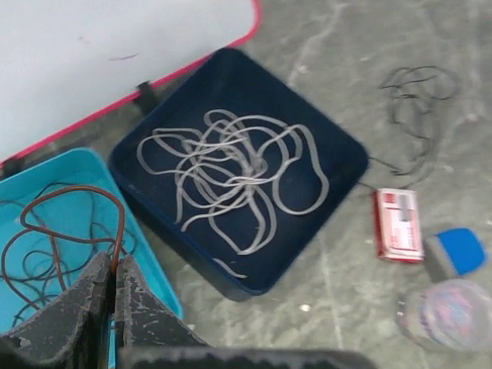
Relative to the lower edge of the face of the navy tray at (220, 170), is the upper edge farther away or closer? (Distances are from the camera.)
farther away
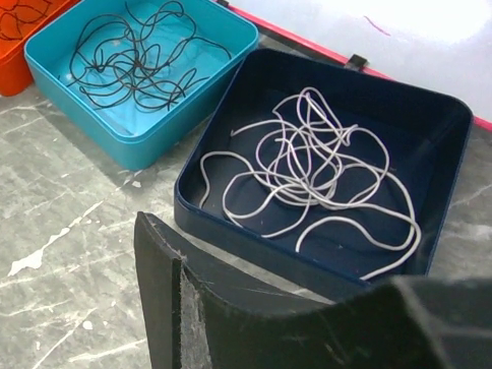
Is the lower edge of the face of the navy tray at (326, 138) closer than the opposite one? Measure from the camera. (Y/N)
Y
